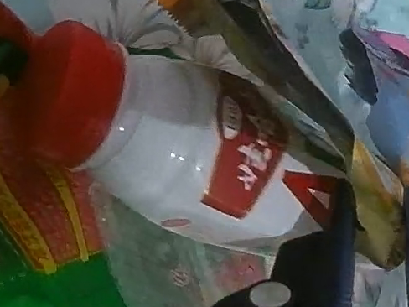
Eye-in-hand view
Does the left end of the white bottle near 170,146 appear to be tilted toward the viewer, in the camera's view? Yes
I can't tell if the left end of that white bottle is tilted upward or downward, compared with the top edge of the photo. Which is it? Upward
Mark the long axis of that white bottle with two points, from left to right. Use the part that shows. 27,54 and 322,228
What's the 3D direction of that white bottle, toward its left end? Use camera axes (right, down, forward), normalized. x=-0.75, y=-0.43, z=-0.50
